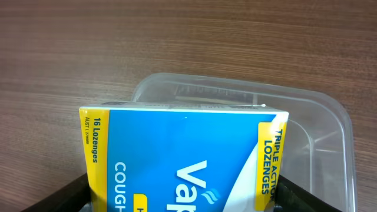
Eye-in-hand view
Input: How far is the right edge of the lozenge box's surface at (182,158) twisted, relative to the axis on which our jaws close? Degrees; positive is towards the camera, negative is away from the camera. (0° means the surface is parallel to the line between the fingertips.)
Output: 0
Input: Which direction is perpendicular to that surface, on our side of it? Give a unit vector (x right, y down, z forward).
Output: (0.01, 0.03, -1.00)
